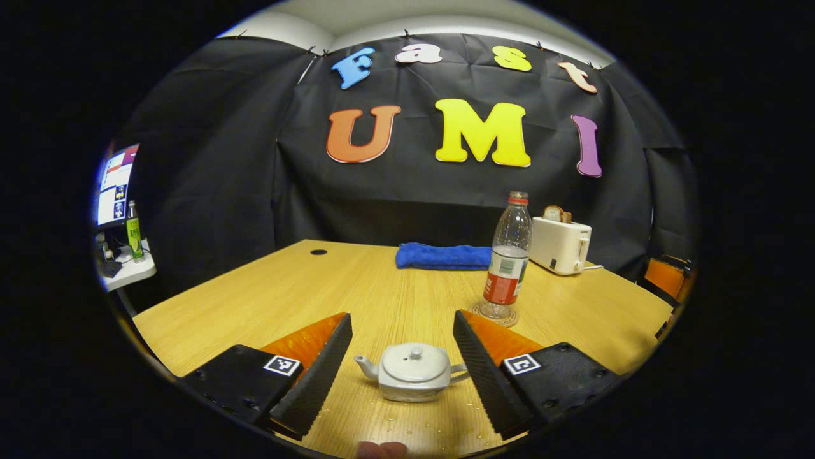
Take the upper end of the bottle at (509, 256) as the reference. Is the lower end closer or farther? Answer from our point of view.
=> Farther
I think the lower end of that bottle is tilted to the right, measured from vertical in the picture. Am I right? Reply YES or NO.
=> NO
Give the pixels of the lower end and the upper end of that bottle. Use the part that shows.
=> (490, 320) and (518, 191)
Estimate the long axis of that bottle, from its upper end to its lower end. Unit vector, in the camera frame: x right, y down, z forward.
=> x=-0.11, y=0.99, z=0.08
